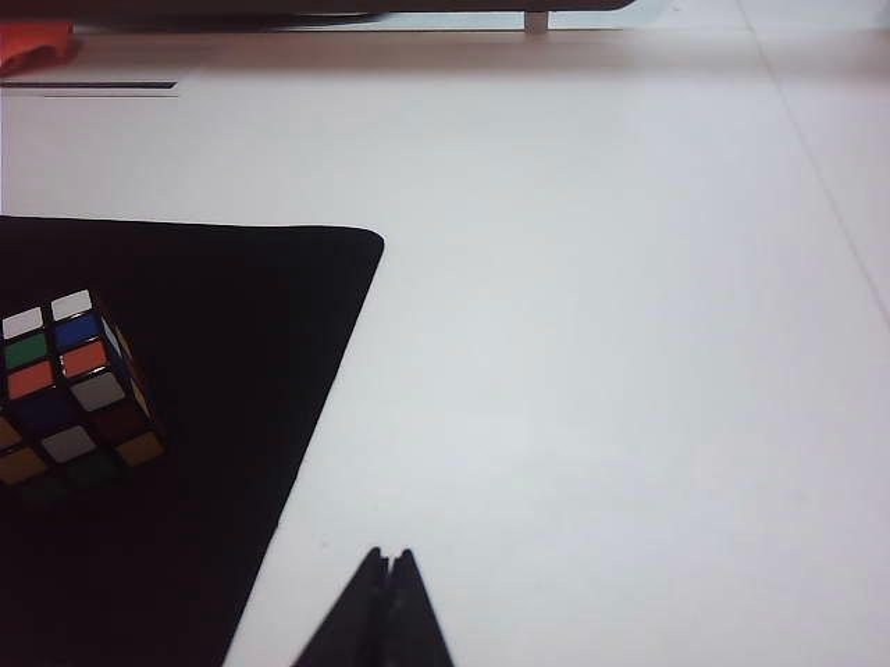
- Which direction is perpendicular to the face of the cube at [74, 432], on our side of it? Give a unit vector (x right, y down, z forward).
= x=0.50, y=0.57, z=-0.65
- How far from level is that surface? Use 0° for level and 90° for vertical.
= 89 deg.
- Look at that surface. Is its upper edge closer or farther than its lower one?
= Closer.
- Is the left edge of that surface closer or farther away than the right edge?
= Closer.
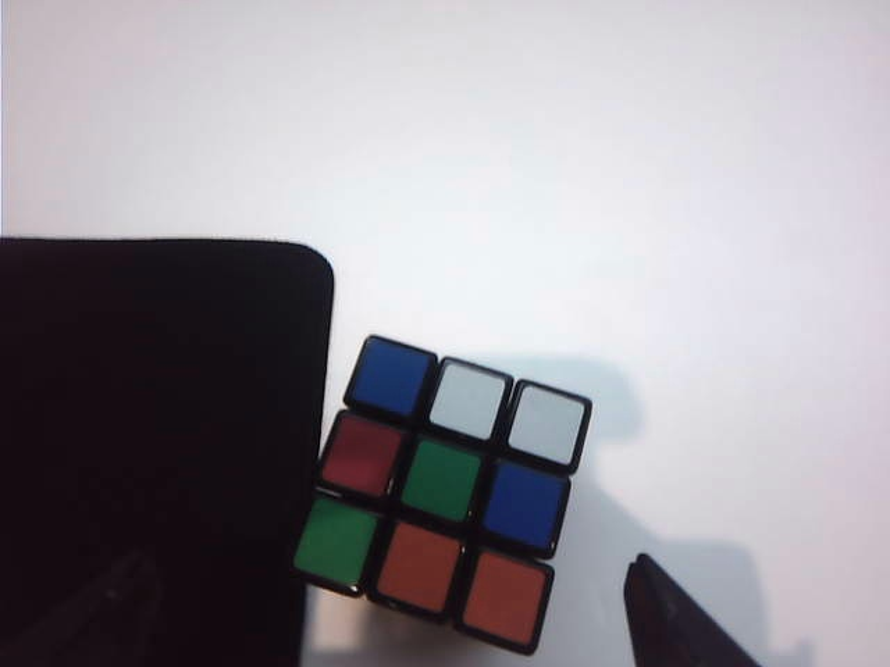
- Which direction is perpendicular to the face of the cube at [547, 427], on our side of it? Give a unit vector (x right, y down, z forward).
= x=0.04, y=-0.27, z=-0.96
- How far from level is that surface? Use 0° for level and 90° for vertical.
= 3 deg.
